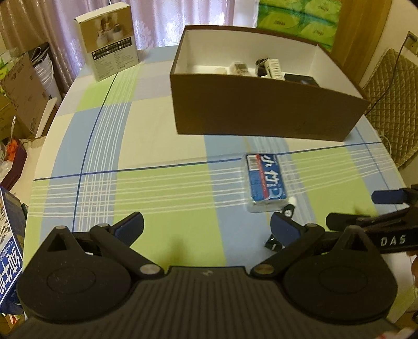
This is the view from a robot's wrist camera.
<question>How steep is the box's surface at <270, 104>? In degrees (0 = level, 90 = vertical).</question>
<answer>90°</answer>
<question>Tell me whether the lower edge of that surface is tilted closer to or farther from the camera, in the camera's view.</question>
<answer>farther from the camera</answer>
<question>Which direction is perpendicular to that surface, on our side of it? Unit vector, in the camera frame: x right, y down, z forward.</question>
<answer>x=0.00, y=0.86, z=-0.51</answer>
